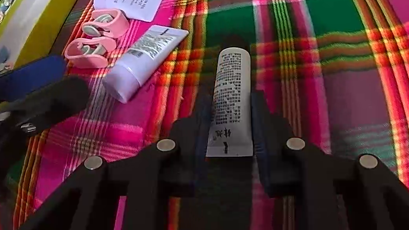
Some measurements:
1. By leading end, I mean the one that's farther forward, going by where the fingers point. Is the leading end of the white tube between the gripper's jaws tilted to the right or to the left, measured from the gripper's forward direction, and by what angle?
4° right
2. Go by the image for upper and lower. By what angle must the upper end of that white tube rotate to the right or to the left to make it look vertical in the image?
turn it 3° left
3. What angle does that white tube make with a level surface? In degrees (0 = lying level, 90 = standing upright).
0°
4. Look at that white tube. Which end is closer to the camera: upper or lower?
lower
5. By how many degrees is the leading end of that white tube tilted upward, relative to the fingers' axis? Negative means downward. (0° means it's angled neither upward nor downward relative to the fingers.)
36
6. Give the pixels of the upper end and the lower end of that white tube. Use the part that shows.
(234, 47) and (228, 157)
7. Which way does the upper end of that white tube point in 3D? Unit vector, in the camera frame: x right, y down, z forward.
(0.11, -0.93, 0.34)
